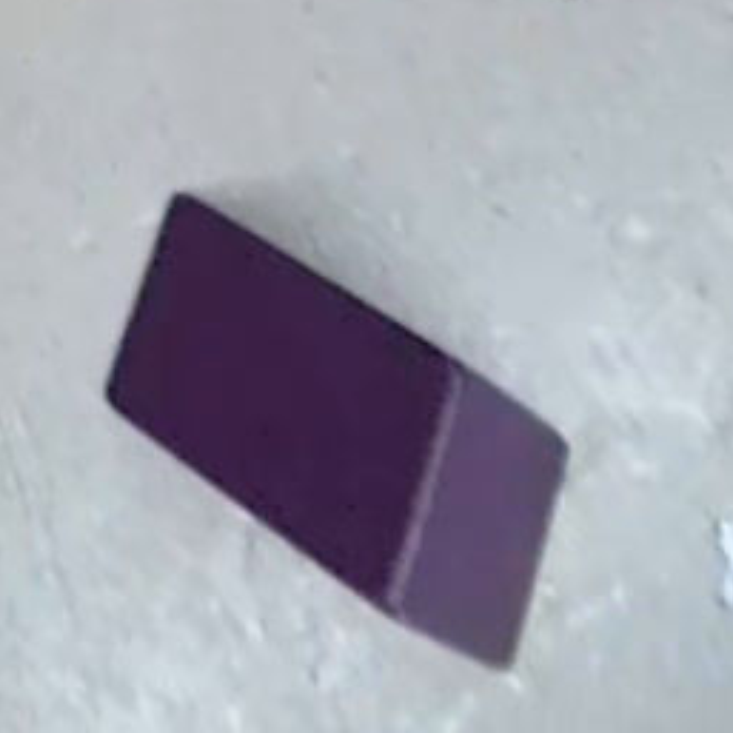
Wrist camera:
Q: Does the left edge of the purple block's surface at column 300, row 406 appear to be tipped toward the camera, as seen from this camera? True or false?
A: false
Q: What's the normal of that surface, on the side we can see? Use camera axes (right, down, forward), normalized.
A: x=-0.40, y=-0.14, z=-0.91
